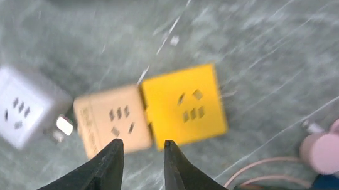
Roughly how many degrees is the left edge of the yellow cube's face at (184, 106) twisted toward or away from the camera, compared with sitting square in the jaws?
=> away from the camera by 2°
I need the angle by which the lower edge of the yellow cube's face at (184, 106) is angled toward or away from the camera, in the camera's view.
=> away from the camera by 3°
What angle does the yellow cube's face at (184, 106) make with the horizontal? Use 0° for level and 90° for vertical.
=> 3°
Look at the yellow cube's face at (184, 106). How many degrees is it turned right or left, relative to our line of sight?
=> right by 5°
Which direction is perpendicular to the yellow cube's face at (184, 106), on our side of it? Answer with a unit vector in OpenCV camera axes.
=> [0.02, 0.01, -1.00]
